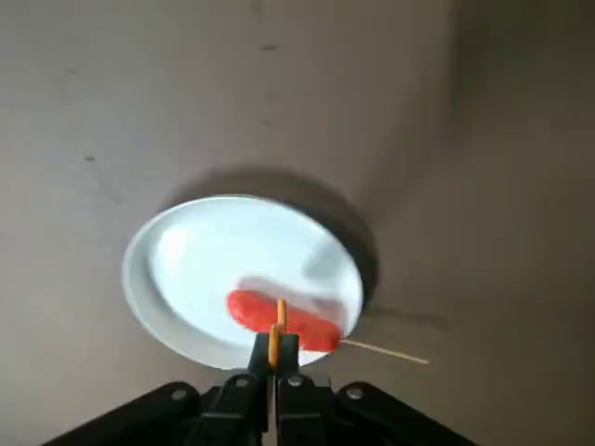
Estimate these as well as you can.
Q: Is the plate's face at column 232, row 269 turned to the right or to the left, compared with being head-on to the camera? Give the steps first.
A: Normal (right, down, forward): x=-0.08, y=0.55, z=-0.83
Result: left
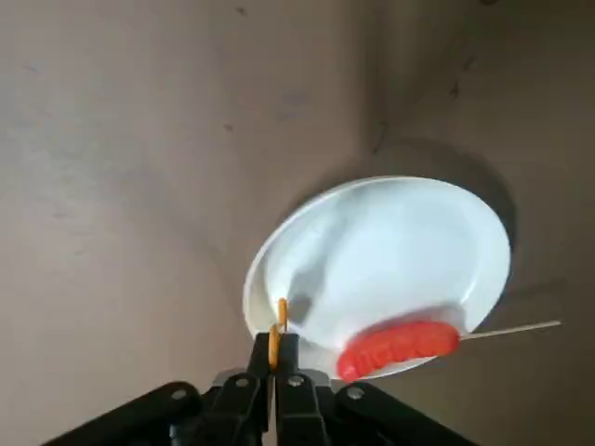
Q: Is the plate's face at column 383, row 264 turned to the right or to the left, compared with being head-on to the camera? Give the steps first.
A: Normal (right, down, forward): x=0.07, y=0.55, z=-0.84
Result: right
